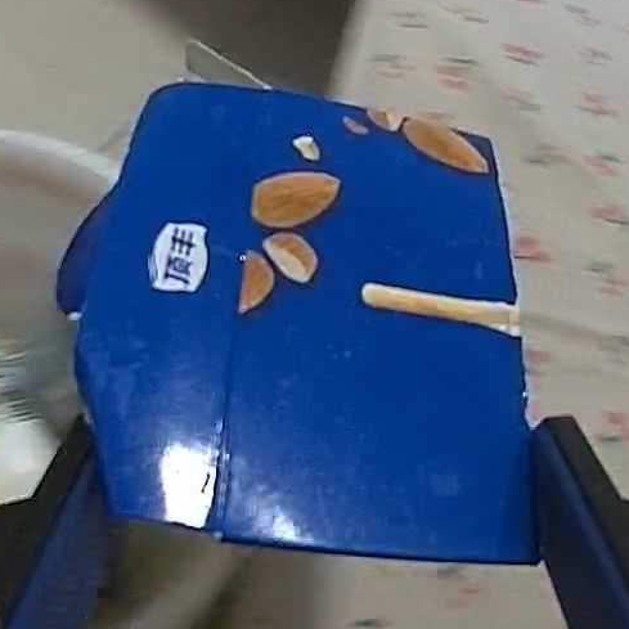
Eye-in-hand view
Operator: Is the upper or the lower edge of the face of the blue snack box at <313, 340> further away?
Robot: Upper
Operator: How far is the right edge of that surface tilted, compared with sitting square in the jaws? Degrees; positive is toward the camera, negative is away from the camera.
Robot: -12
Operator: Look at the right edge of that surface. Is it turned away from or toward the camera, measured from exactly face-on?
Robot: Away
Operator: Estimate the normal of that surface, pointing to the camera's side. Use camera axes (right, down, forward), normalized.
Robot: [0.21, -0.46, -0.86]
